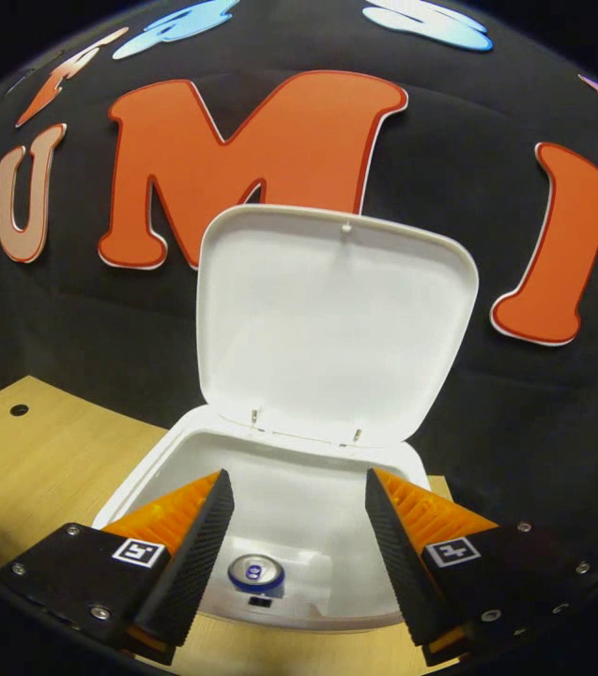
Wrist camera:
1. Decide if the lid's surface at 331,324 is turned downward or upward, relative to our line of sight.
down
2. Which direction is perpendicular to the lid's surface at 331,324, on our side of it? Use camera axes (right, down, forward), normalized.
(-0.18, 0.42, -0.89)
